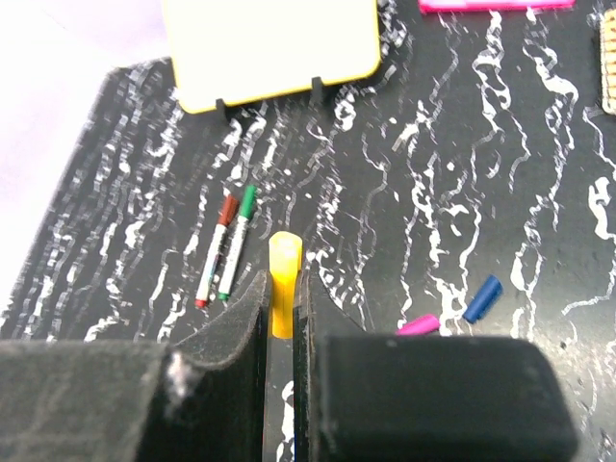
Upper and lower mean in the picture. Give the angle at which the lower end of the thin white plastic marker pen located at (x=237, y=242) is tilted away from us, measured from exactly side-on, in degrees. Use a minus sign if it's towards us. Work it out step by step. Ends: lower (x=222, y=299); upper (x=252, y=185)
Axis, upper to lower (right, down, forward): x=-0.19, y=0.93, z=-0.30
Result: -14
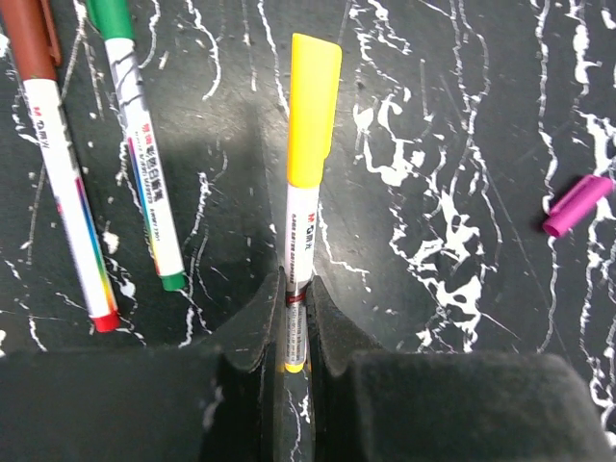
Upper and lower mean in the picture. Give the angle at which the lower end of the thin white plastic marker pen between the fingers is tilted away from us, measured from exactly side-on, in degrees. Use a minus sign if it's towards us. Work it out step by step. Ends: lower (x=290, y=372); upper (x=315, y=35)
Axis, upper to lower (right, down, forward): x=-0.07, y=0.81, z=0.59
Result: 40
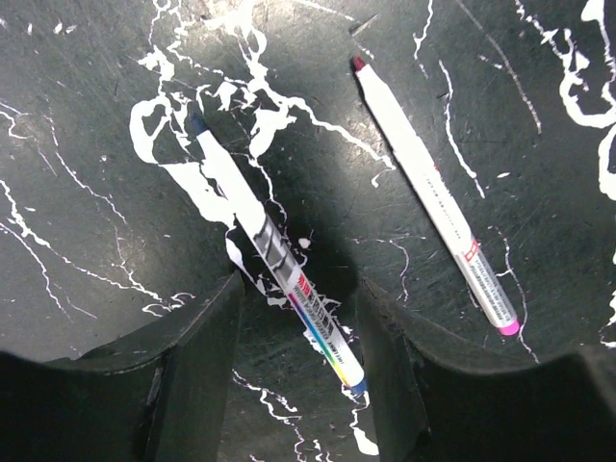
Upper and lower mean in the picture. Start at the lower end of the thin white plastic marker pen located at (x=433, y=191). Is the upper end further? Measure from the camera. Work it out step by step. Ends: upper (x=356, y=56); lower (x=512, y=335)
Axis, lower to upper (right, down, forward): x=-0.56, y=-0.75, z=-0.35
Result: No.
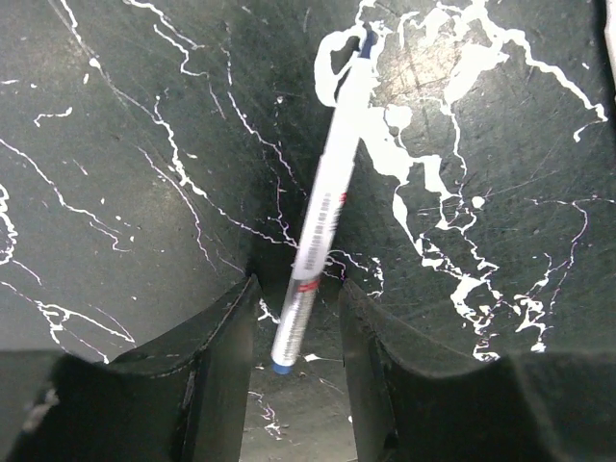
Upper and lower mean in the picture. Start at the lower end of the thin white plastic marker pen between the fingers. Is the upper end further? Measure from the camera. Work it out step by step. Ends: upper (x=371, y=30); lower (x=279, y=373)
Axis, lower to upper (right, down, forward): x=0.21, y=-0.85, z=-0.49
Result: No.
